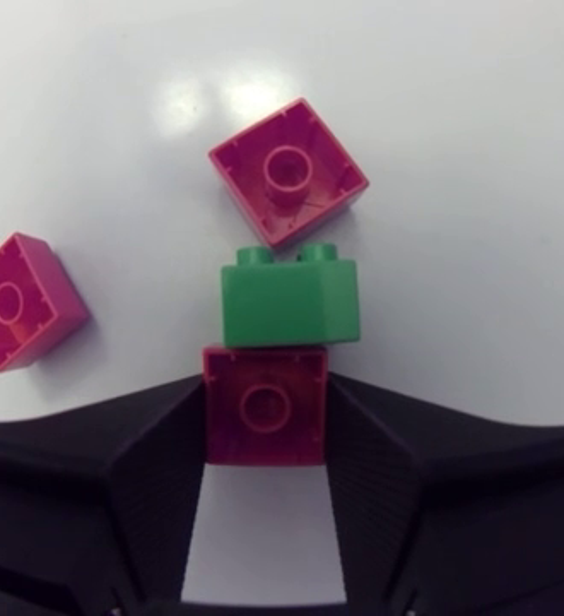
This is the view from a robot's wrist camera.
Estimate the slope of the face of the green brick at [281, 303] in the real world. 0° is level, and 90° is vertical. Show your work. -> Normal (right, down, forward): [0.00, 0.02, -1.00]
Up: [0.02, 0.01, -1.00]
Result: 1°.
